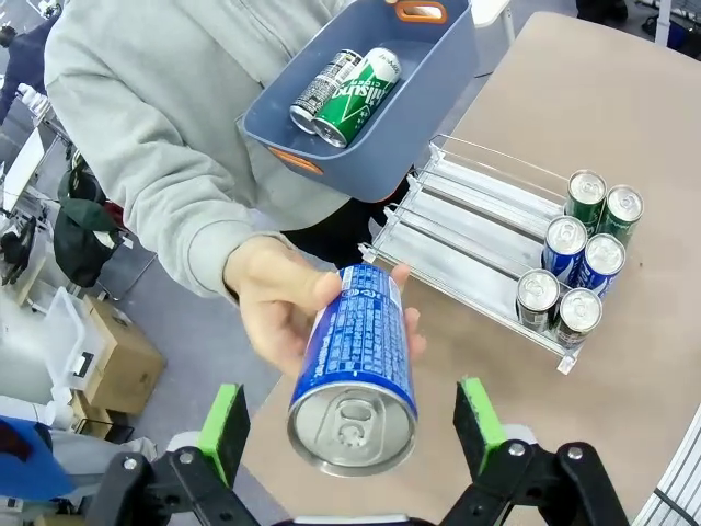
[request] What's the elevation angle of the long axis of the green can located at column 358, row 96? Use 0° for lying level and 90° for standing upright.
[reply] 1 deg
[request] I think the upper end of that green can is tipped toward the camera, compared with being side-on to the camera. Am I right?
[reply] no
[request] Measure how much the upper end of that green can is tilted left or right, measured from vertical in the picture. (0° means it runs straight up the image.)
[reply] right by 38 deg
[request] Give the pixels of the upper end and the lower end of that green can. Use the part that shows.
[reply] column 393, row 53 and column 325, row 140
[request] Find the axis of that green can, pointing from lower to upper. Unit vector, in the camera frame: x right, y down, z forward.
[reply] x=0.54, y=-0.83, z=0.10
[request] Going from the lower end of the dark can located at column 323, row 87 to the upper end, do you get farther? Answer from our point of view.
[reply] yes
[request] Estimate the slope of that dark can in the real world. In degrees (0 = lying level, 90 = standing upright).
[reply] 1 deg
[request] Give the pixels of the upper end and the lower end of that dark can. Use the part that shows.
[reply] column 355, row 51 and column 293, row 123
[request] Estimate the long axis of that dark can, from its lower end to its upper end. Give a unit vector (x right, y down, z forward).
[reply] x=0.57, y=-0.82, z=0.10
